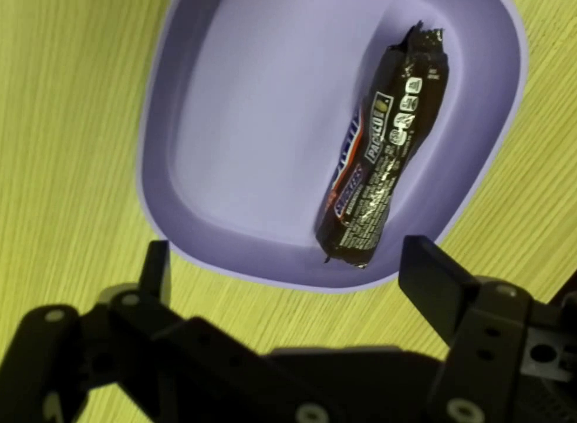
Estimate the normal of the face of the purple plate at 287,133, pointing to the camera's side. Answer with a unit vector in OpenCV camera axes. (0.19, 0.46, -0.87)
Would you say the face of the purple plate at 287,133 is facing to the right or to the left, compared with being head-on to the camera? to the right
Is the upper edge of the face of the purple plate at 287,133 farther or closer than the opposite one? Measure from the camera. closer
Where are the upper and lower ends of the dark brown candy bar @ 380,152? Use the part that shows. 436,26 and 332,261
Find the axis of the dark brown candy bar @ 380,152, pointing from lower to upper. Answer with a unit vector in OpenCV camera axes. (0.30, -0.85, -0.43)
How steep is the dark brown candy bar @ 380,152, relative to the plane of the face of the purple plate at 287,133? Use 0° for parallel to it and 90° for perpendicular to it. 2 deg
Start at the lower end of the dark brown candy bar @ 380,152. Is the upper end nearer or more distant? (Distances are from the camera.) nearer
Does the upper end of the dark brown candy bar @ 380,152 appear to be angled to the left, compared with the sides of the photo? nope
